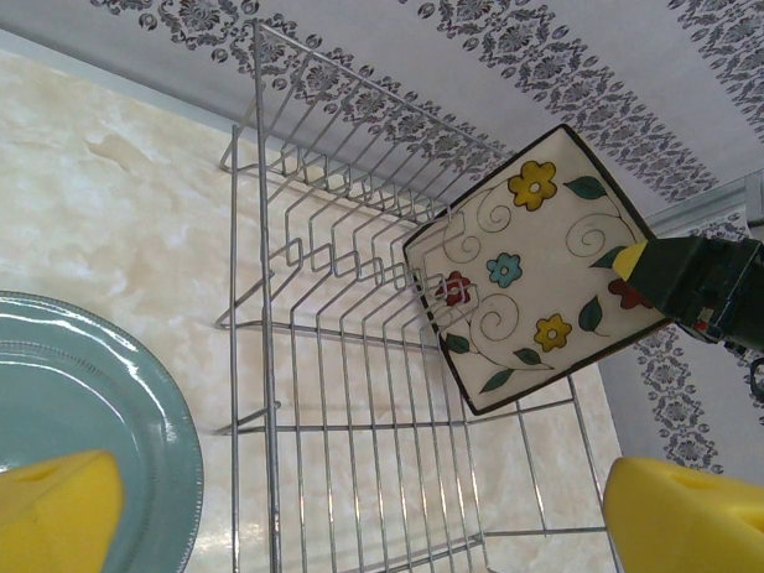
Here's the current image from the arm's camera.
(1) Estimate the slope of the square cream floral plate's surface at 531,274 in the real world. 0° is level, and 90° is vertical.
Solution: 83°
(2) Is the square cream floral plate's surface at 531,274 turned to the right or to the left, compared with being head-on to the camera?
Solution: Left
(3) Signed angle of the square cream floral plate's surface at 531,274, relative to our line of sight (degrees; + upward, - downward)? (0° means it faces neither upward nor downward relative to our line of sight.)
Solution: 12
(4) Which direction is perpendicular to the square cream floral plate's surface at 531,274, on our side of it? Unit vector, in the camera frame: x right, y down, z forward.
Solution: x=-0.64, y=-0.16, z=-0.75
